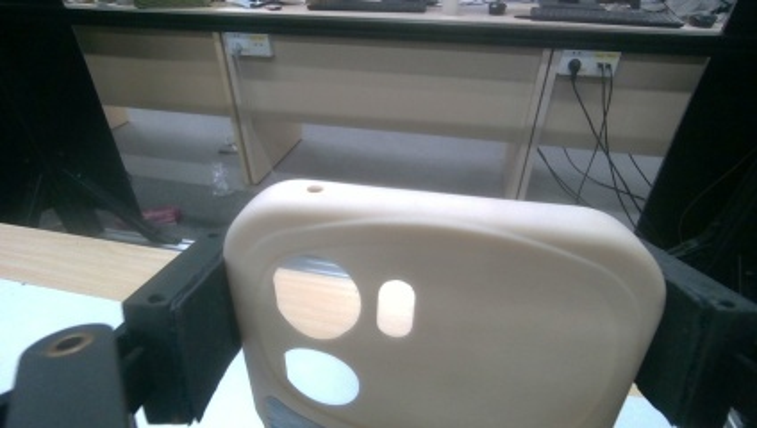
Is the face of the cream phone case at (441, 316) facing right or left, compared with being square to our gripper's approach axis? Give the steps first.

Normal (right, down, forward): [-0.18, 0.33, -0.93]
Fingers: [0.00, -0.31, 0.95]
Result: Left.

